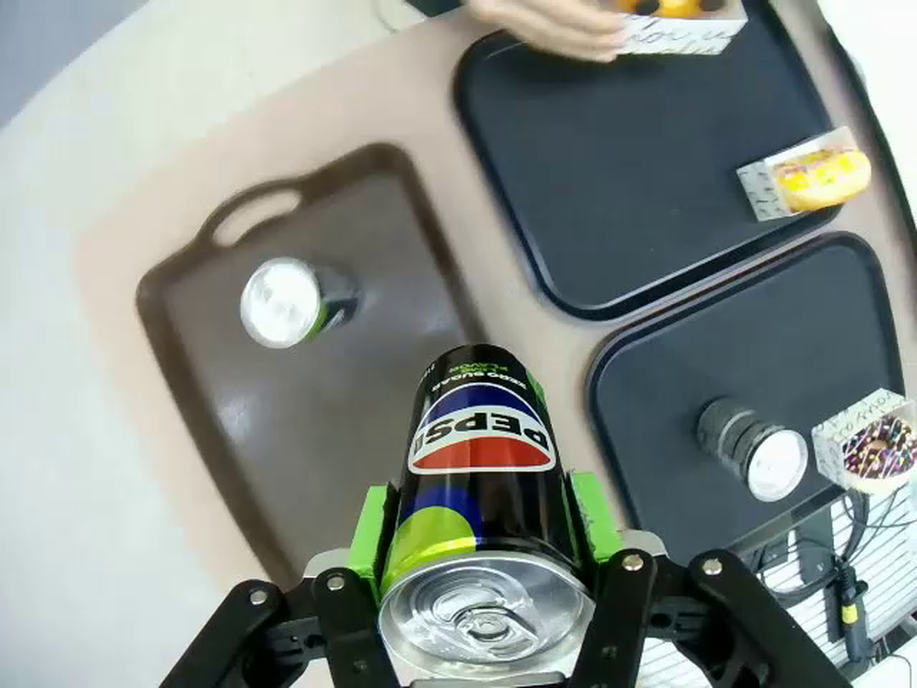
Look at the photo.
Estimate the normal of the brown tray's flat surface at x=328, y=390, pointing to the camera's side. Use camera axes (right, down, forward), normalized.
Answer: (-0.05, 0.14, -0.99)
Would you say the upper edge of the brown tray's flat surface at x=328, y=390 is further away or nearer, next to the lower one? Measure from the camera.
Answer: Nearer.
